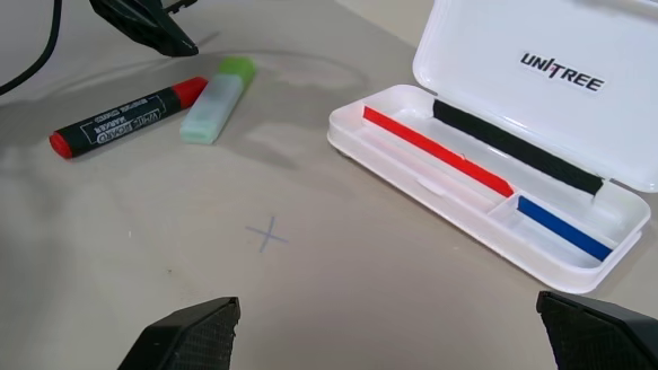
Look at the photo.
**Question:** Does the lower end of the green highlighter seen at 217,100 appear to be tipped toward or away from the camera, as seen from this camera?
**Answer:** Toward

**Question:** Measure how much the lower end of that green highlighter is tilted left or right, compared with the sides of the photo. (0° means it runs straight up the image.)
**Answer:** Left by 32 degrees

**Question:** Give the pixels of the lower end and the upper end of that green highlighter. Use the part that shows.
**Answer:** 190,145 and 246,55

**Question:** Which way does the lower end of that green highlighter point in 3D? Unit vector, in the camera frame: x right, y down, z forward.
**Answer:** x=-0.15, y=0.62, z=-0.77

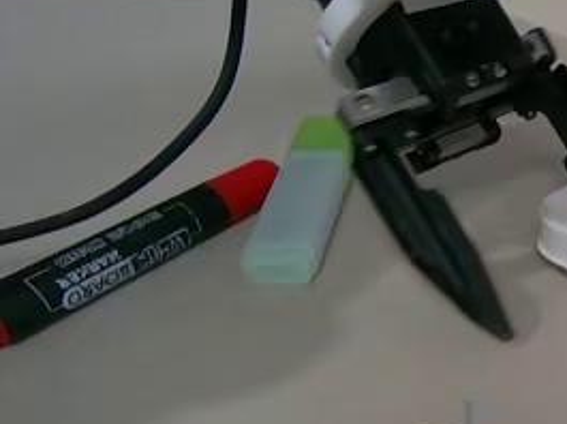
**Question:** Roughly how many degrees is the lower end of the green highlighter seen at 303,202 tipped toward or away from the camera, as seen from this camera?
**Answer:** Toward by 58 degrees

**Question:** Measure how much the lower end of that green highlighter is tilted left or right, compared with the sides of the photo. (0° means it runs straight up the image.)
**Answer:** Left by 17 degrees

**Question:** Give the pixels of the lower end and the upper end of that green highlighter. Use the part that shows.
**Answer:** 276,288 and 330,116

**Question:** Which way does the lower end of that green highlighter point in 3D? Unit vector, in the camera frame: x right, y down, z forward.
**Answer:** x=-0.18, y=0.53, z=-0.83

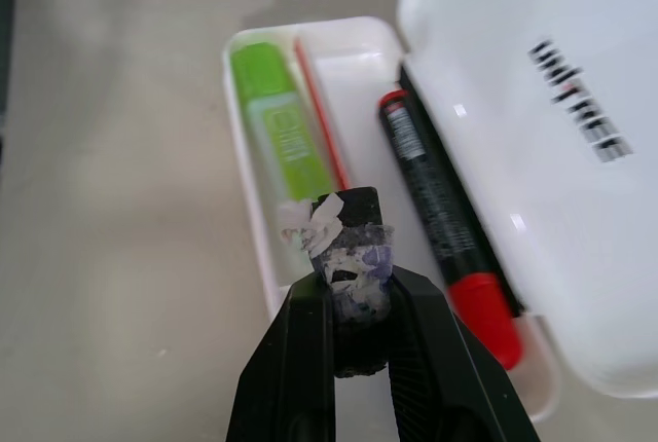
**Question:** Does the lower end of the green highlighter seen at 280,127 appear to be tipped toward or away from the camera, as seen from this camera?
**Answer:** Toward

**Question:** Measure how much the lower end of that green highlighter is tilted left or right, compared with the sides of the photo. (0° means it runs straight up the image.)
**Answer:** Right by 20 degrees

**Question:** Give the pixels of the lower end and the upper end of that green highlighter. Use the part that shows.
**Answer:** 307,202 and 250,44

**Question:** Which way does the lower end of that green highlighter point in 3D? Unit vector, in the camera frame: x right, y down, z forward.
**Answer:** x=0.32, y=0.88, z=-0.36

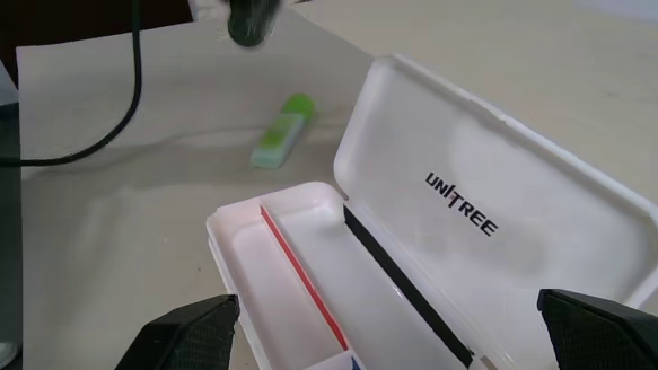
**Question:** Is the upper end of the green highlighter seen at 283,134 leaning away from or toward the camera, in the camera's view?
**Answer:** Away

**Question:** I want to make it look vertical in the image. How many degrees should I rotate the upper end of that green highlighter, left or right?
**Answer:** Turn it left by 34 degrees

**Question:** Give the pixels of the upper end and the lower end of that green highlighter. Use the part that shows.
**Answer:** 308,96 and 258,170

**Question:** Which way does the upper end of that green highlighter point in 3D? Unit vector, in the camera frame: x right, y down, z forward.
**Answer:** x=0.27, y=-0.56, z=0.78

